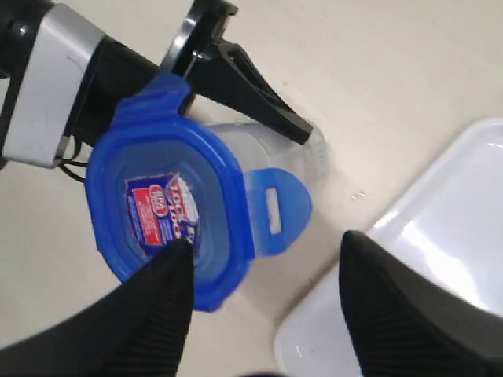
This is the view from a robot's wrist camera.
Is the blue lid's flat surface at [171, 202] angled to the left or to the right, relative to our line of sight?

to the left

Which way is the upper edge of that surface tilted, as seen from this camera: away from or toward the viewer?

toward the viewer

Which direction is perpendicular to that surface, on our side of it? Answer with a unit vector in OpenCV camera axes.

[-0.36, 0.13, -0.92]

